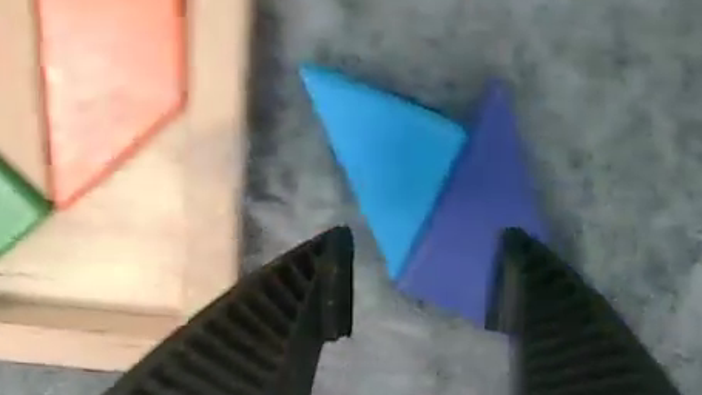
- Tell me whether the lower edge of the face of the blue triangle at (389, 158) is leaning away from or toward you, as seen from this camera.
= Away.
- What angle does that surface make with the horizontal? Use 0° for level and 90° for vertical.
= 3 deg.
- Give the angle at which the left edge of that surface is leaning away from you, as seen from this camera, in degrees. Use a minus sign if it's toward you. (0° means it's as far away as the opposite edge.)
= -4
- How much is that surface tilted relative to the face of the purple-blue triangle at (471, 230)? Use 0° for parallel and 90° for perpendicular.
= 0 deg.
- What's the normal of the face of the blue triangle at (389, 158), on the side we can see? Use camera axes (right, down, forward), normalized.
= [0.02, 0.40, -0.92]
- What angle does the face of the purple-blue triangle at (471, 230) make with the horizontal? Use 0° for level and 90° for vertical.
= 3 deg.
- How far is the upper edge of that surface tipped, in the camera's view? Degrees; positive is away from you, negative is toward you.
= -26
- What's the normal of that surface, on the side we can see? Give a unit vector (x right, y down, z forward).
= [0.01, 0.40, -0.92]
